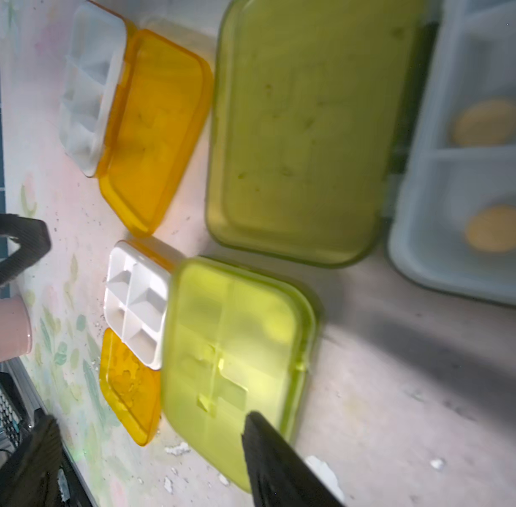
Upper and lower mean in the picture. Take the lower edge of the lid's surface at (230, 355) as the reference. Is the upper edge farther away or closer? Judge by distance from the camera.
Closer
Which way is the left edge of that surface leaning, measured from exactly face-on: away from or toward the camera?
Away from the camera
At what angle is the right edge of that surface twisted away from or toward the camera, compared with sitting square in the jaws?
Toward the camera by 49 degrees
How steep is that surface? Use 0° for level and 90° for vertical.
1 degree
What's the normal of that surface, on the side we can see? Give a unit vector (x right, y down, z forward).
[-0.47, 0.12, -0.87]
